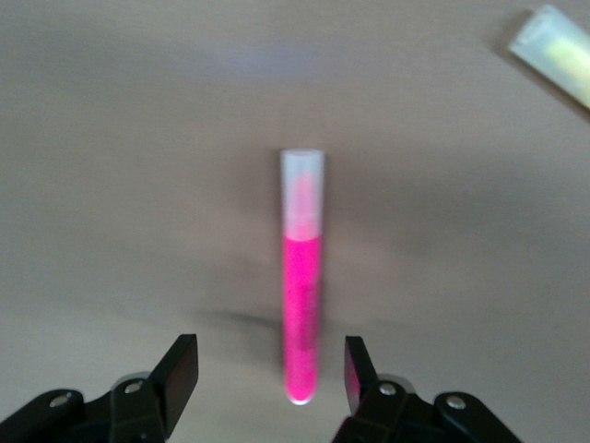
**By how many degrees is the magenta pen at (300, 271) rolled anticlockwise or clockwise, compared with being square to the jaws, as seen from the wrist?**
clockwise by 1 deg

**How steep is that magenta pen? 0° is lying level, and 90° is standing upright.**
3 deg

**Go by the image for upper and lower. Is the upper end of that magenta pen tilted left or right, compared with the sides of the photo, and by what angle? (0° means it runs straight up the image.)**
right by 1 deg

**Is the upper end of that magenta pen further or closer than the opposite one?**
closer

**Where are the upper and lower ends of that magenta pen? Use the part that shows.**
(302, 149) and (298, 403)

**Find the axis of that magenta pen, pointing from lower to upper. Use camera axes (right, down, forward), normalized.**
x=0.01, y=-0.93, z=-0.35

